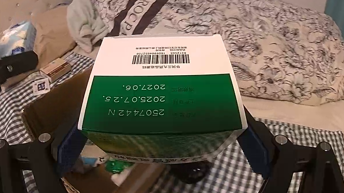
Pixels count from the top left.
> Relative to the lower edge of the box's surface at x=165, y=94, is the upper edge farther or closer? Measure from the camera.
Farther.
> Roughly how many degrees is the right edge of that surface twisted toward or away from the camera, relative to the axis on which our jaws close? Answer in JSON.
{"direction": "toward", "degrees": 1}
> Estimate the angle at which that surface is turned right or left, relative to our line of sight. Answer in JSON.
{"direction": "none", "degrees": 0}
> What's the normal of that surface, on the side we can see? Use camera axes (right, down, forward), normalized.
[0.02, -0.50, -0.87]
